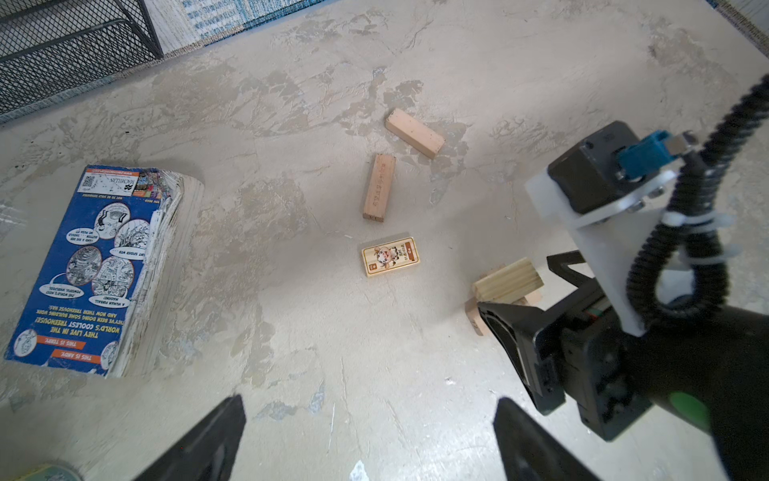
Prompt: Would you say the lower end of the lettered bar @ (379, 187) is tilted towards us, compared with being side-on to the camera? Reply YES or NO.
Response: YES

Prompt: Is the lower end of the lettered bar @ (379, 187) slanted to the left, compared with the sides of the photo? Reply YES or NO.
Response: YES

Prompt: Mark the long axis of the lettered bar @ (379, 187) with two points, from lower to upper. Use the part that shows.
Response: (373, 220) and (385, 153)

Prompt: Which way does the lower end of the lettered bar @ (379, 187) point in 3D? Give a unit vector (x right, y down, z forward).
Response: [-0.17, 0.95, -0.26]

